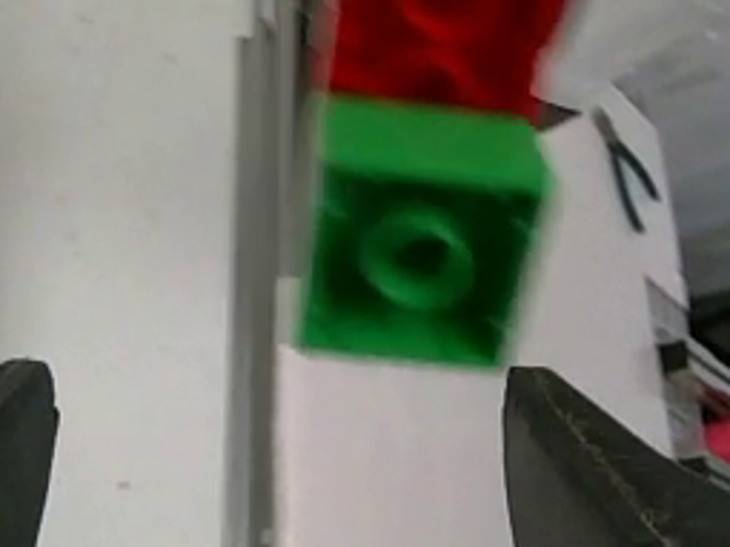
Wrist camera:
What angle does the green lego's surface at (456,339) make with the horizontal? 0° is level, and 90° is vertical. 67°
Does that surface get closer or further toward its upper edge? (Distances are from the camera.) Closer
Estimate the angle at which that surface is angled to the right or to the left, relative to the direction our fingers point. 1° to the right
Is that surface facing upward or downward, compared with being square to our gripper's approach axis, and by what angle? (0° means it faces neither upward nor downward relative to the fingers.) 26° upward
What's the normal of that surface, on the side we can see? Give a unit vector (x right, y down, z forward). x=0.04, y=0.43, z=-0.90
